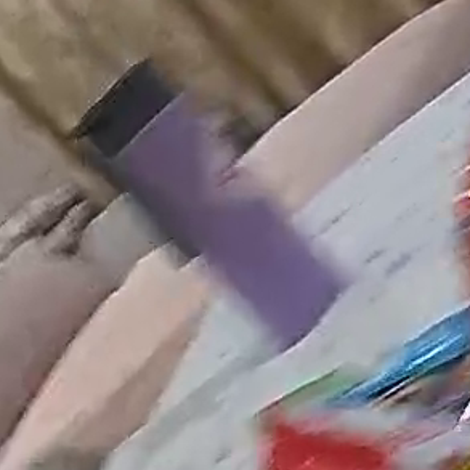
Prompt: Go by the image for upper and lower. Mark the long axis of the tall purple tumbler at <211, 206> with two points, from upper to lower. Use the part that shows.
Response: <108, 89> and <319, 320>

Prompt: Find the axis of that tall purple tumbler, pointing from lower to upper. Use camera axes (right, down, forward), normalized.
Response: x=-0.69, y=-0.70, z=-0.15

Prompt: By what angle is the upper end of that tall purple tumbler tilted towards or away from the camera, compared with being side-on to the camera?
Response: 6 degrees towards

